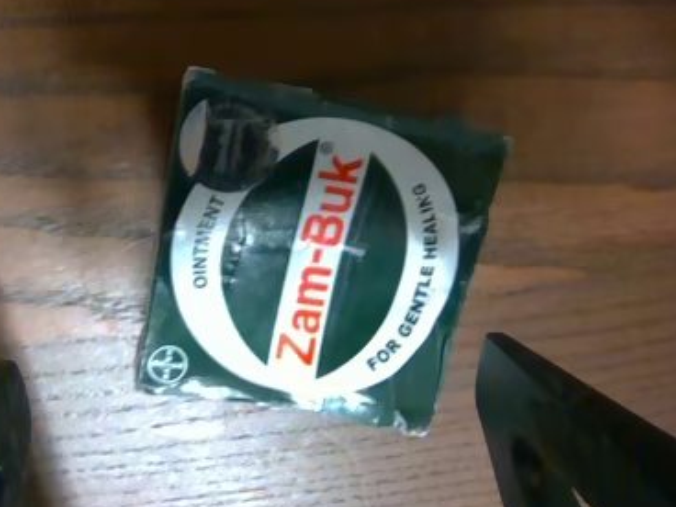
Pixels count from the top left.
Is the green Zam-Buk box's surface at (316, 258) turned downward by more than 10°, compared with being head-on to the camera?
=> yes
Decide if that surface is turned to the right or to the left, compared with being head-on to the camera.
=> right
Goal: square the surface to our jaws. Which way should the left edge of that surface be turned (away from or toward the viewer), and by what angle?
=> turn it away from the viewer by 5°
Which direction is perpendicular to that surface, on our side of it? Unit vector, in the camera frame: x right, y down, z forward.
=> [0.25, 0.32, -0.91]
